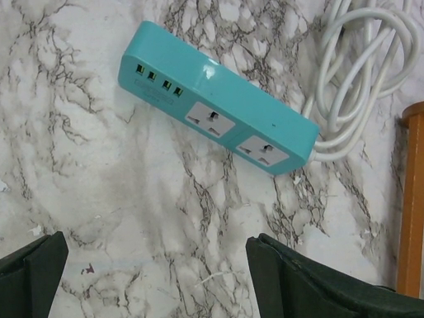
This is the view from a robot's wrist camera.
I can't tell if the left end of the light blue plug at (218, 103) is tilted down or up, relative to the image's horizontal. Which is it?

Up.

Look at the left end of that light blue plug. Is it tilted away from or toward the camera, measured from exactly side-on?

Toward.

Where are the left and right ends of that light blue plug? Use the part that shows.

(127, 48) and (308, 159)

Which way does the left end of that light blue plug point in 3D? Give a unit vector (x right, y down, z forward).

[-0.84, -0.49, -0.21]

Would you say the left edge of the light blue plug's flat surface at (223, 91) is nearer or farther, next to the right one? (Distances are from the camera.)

Nearer.

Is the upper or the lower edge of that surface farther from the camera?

Upper.

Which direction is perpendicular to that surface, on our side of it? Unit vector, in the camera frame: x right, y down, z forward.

[0.36, -0.25, -0.90]

